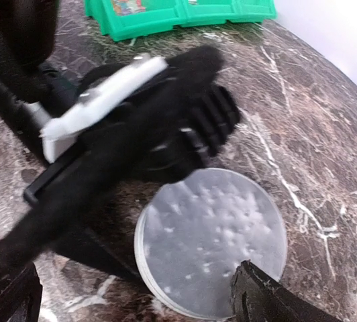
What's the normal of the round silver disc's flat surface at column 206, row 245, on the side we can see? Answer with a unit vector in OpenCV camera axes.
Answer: x=0.14, y=-0.55, z=-0.82
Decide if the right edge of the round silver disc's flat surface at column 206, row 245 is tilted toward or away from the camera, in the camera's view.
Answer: Away from the camera
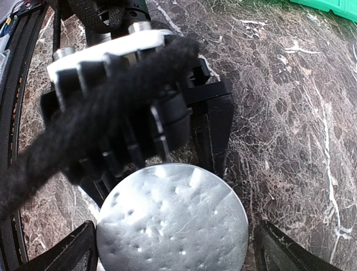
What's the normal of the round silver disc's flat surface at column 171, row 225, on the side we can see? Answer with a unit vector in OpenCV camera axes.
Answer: x=0.04, y=-0.24, z=-0.97
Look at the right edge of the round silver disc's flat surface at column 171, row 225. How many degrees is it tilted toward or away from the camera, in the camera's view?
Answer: 0 degrees
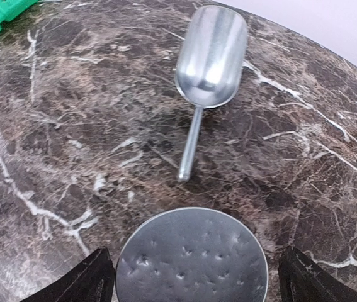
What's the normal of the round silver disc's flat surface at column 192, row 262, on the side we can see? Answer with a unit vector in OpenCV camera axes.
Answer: x=-0.09, y=-0.39, z=-0.92
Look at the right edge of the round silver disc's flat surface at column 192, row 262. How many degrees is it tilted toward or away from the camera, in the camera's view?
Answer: 2 degrees toward the camera
